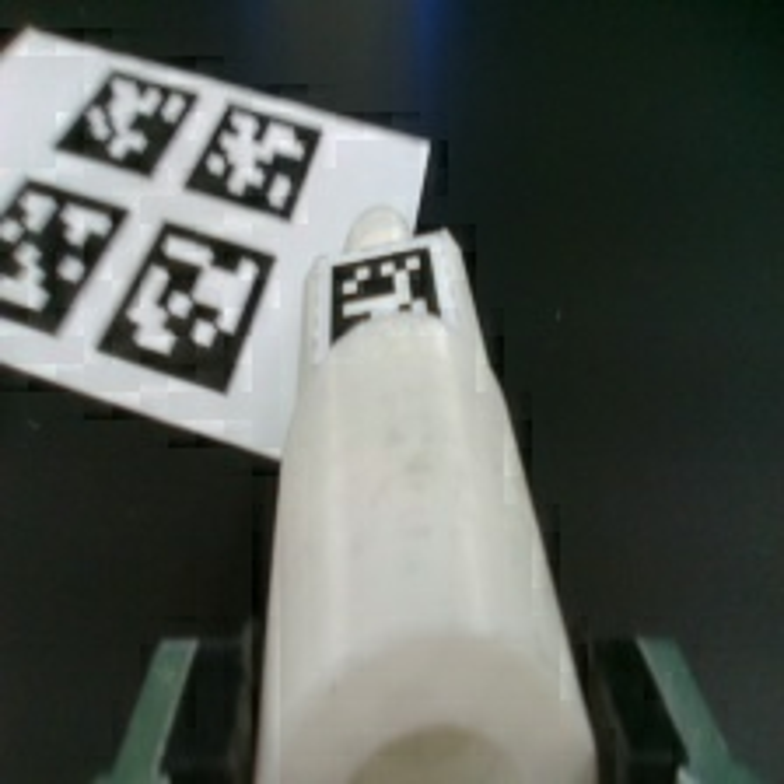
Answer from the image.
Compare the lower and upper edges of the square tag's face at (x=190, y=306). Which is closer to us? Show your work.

Normal (right, down, forward): x=0.04, y=-0.74, z=-0.67
Result: Lower.

